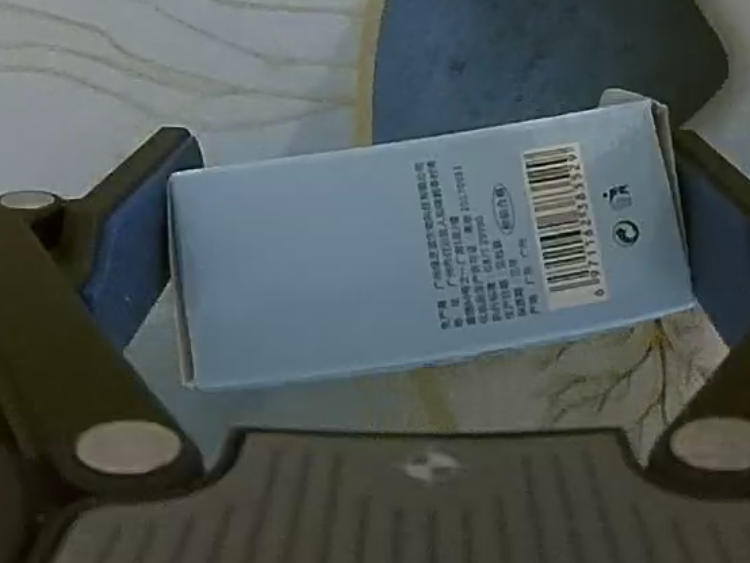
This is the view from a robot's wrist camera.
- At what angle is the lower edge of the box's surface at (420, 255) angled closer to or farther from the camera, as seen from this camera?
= Closer by 4°.
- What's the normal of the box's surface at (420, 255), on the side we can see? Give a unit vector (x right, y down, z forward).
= (-0.05, -0.05, -1.00)
